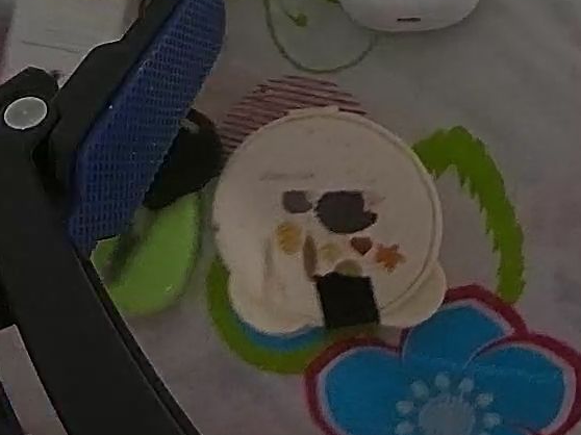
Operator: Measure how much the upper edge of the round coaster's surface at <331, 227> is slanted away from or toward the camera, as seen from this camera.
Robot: 2° away
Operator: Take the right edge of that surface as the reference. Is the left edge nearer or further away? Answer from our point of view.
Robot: further away
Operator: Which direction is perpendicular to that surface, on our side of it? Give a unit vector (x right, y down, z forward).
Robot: (-0.26, -0.05, -0.96)
